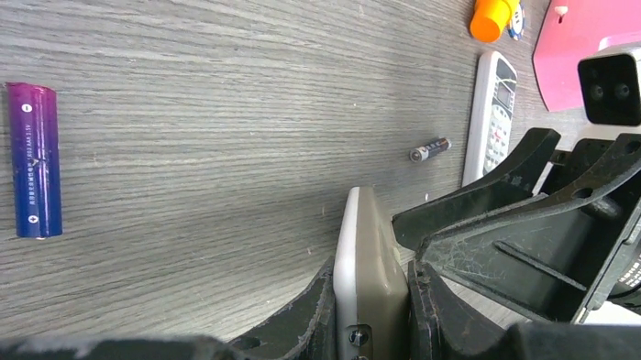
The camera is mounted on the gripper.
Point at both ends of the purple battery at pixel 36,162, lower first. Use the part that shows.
40,237 and 32,84
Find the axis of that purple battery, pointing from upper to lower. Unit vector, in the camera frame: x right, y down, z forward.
x=-0.04, y=1.00, z=0.02
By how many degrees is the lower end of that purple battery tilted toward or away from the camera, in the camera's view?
1° away from the camera
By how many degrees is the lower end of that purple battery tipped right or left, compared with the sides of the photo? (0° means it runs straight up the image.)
3° right
